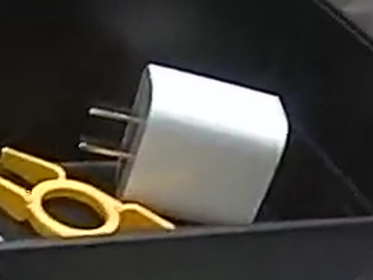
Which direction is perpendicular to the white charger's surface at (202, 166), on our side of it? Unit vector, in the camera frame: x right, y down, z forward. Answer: [0.12, 0.53, -0.84]
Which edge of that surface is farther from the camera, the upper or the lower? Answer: The lower edge.
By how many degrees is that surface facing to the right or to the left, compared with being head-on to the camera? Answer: To the right by 9 deg.
